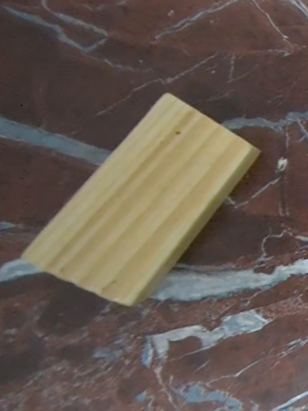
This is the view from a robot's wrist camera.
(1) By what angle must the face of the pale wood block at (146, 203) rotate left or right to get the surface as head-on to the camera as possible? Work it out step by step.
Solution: Normal (right, down, forward): [-0.37, -0.03, -0.93]
Result: turn it right by 22°
